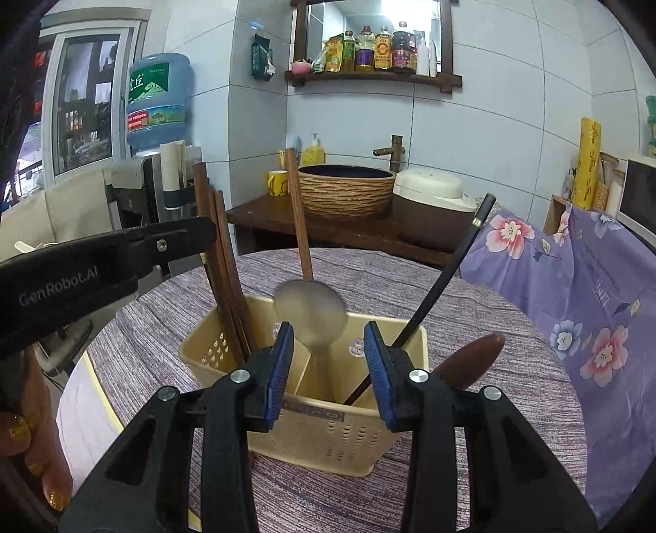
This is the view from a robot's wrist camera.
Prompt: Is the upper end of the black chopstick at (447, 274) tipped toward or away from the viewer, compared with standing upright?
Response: away from the viewer

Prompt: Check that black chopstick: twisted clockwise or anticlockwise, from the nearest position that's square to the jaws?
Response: clockwise

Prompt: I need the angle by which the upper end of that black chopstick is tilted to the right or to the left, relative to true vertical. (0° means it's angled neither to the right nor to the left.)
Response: 19 deg to the right

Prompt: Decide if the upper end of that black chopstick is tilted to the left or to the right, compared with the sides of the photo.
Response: to the right

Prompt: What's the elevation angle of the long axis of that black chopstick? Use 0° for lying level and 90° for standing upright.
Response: 58 deg

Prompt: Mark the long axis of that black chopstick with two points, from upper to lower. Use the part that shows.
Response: (492, 194) and (394, 349)

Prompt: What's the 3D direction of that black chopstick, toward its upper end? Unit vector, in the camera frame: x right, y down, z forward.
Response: (0.50, -0.84, -0.22)

